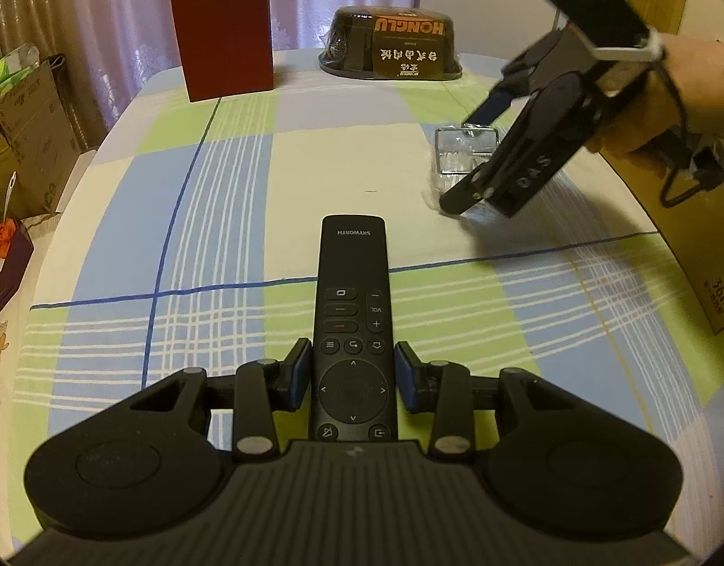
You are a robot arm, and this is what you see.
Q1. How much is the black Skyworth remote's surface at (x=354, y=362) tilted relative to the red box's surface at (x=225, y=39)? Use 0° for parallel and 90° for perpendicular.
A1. 87°

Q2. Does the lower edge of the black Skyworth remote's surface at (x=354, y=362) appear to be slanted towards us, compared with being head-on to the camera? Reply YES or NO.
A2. YES

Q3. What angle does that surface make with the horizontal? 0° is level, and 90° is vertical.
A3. 1°

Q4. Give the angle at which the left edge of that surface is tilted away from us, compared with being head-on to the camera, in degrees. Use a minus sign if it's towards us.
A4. -2

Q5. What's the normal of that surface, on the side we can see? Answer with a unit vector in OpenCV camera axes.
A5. x=0.05, y=-0.56, z=-0.82

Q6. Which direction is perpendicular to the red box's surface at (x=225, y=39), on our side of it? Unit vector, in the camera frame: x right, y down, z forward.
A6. x=0.27, y=0.83, z=-0.49

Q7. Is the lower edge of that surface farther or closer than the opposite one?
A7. farther

